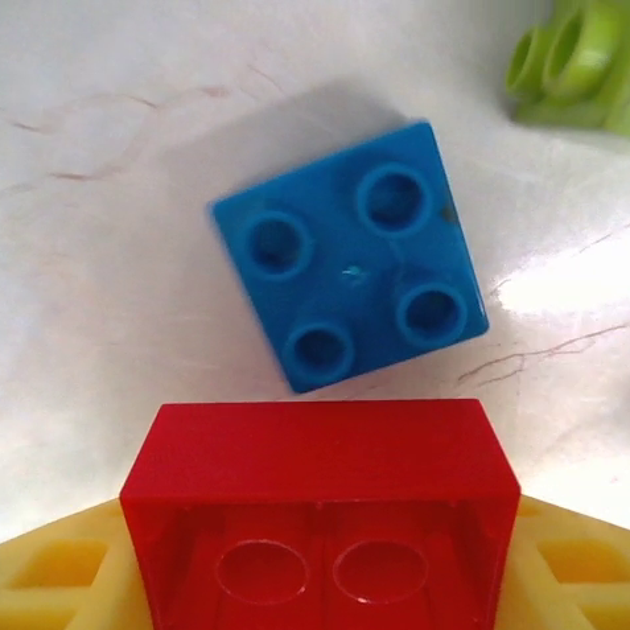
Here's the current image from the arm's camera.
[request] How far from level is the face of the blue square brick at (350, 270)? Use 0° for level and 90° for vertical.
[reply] 6°
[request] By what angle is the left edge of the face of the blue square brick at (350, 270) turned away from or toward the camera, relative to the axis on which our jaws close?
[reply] 3° away from the camera
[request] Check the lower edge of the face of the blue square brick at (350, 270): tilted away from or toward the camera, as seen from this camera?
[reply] Away from the camera
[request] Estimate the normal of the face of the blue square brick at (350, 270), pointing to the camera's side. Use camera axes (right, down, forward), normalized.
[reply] x=-0.06, y=0.25, z=-0.97
